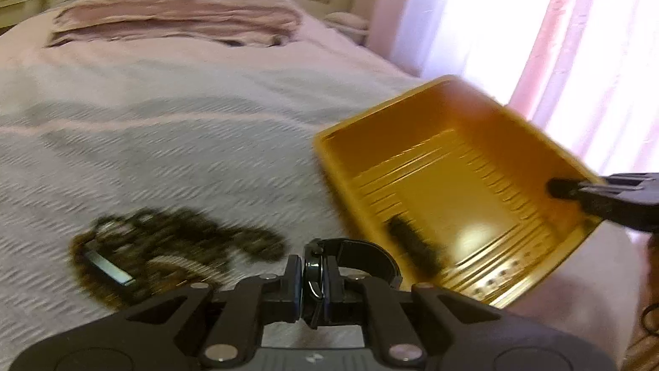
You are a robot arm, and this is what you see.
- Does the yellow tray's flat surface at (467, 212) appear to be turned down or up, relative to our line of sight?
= Up.
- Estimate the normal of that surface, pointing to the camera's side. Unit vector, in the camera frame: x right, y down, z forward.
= x=-0.23, y=-0.68, z=-0.70
